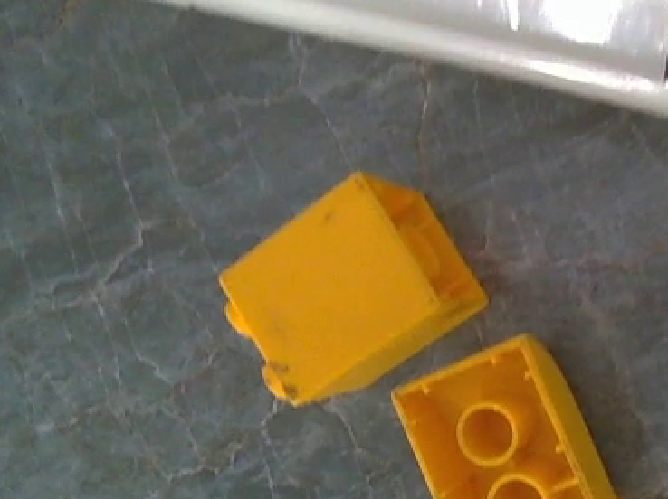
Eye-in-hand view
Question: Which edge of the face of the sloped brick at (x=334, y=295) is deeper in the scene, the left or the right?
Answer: Left.

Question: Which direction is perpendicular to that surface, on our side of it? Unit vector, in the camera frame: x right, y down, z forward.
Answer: (-0.48, -0.06, -0.87)

